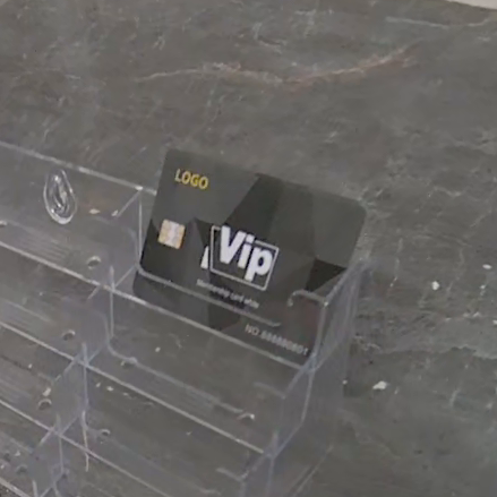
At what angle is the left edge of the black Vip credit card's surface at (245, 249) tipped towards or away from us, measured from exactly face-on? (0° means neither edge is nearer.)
away by 26 degrees

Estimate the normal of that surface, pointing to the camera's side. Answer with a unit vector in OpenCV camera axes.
x=-0.44, y=-0.05, z=-0.90

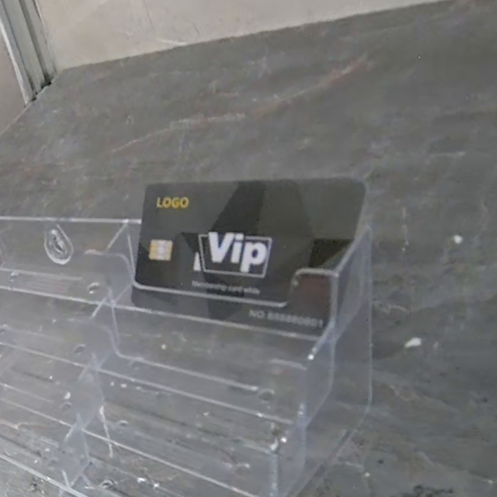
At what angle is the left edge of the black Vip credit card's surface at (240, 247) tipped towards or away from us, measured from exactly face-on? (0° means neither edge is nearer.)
away by 25 degrees

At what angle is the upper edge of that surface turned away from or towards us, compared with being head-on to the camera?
towards by 2 degrees

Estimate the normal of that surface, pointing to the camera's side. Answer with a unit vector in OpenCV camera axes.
x=-0.42, y=0.03, z=-0.91

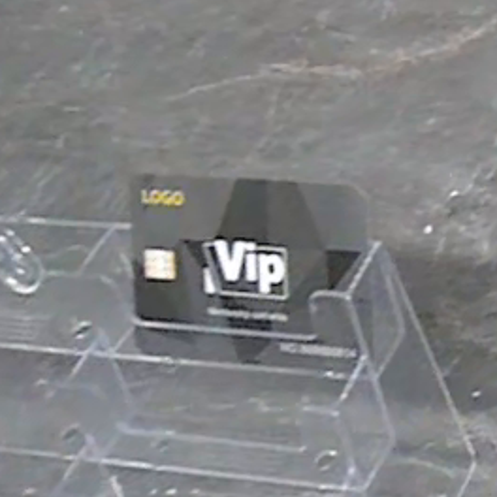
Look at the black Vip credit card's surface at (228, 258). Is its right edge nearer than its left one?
yes

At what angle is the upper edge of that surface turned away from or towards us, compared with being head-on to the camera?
towards by 6 degrees

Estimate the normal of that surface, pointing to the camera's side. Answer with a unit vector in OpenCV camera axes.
x=-0.62, y=0.08, z=-0.78

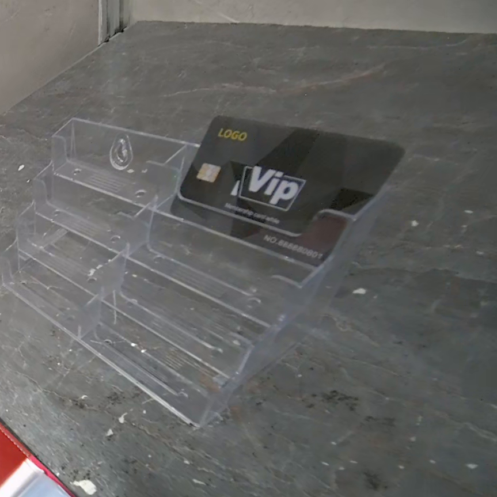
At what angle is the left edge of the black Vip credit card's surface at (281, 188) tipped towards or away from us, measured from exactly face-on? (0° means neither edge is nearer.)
away by 17 degrees

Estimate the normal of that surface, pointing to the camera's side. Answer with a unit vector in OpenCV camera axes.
x=-0.32, y=-0.05, z=-0.95

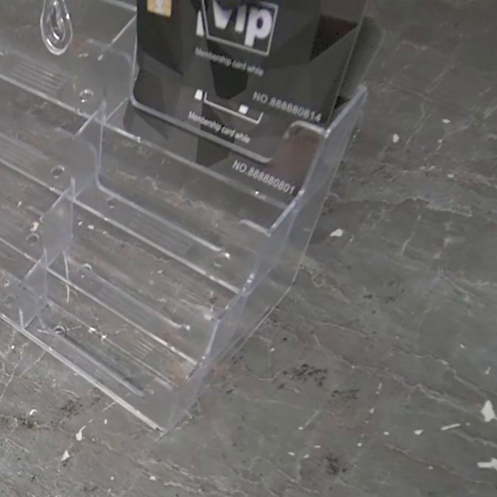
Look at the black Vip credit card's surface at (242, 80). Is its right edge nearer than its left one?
yes

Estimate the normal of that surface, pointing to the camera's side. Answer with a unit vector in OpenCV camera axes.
x=-0.32, y=0.06, z=-0.95

